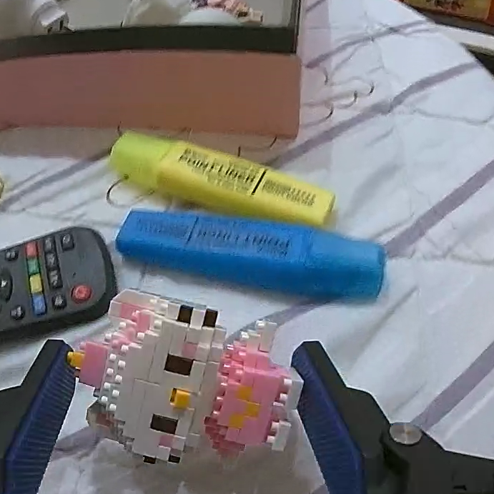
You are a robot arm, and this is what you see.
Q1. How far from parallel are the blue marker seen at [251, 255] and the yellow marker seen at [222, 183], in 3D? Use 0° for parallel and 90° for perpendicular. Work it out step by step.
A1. Ends: right [386, 276]; left [115, 233]
Axis, left to right (right, down, forward): (0.97, 0.15, -0.17)
Other ends: right [335, 216]; left [109, 153]
Other axis, left to right: (0.92, 0.30, -0.23)
Result: 10°.

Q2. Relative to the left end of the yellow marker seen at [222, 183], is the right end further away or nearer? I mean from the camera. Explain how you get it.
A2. Ends: right [335, 216]; left [109, 153]
Axis, left to right (right, down, forward): (0.92, 0.30, -0.23)
Result: Nearer.

